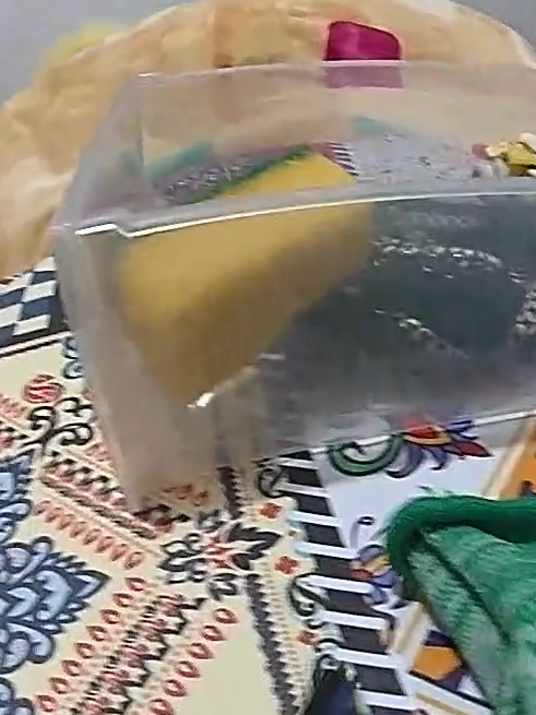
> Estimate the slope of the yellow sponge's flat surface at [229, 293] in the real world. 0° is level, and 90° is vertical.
84 deg.
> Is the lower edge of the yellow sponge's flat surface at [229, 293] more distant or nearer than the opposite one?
More distant.
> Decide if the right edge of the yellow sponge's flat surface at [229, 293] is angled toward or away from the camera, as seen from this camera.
Away from the camera.
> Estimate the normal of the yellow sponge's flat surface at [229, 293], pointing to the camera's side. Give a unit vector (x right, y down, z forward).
(0.19, 0.62, -0.76)
